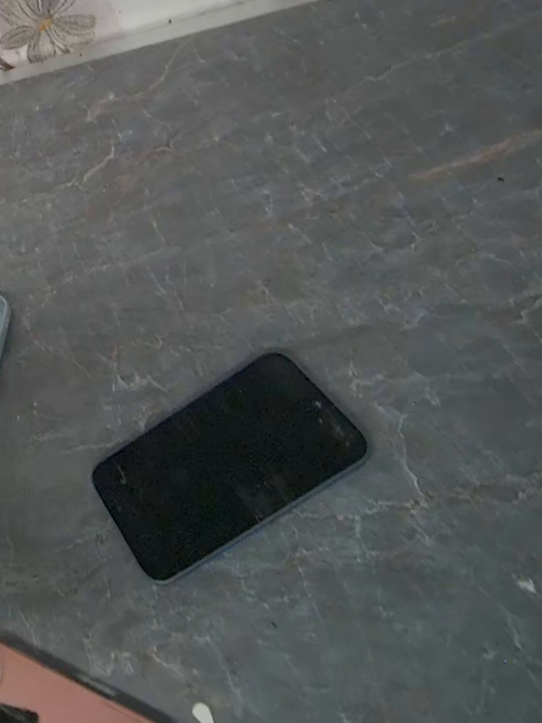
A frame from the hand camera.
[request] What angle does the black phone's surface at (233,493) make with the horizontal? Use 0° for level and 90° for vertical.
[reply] 1 degree
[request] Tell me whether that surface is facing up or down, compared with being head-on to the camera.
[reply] up
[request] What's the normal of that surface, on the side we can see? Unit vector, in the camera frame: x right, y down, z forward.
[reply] [-0.09, -0.35, -0.93]
